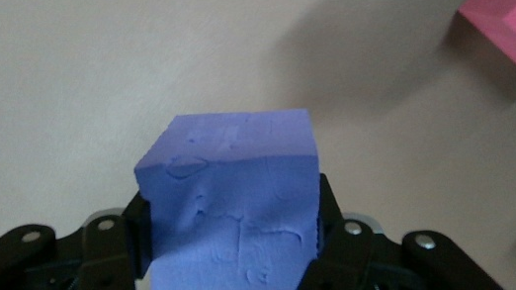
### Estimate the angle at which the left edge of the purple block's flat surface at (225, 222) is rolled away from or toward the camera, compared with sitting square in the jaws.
3° away.

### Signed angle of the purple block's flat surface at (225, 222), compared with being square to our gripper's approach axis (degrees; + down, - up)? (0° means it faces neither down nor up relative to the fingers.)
1

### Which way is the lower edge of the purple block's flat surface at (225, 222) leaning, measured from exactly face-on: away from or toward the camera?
Away.

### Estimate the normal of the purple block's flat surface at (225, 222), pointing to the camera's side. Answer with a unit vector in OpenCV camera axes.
[-0.07, 0.33, -0.94]

